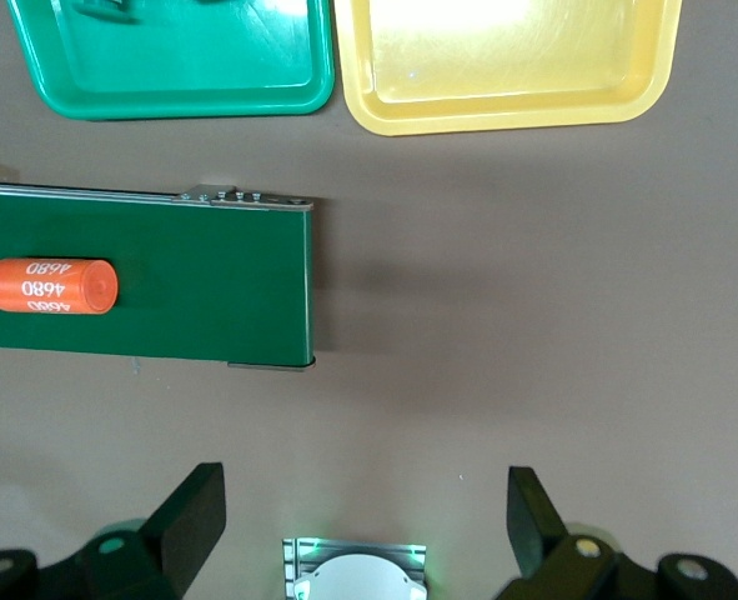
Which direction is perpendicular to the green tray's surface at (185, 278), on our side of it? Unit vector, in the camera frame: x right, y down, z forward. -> [-0.07, 0.42, -0.91]
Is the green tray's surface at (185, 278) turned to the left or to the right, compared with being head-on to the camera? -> Left
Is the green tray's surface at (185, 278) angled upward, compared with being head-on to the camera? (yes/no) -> No
